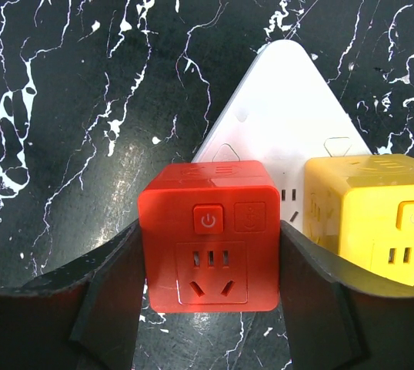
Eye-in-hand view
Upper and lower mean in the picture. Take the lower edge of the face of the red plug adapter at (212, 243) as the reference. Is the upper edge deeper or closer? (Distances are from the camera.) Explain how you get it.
Normal (right, down, forward): (-0.04, 0.24, -0.97)
Result: Closer.

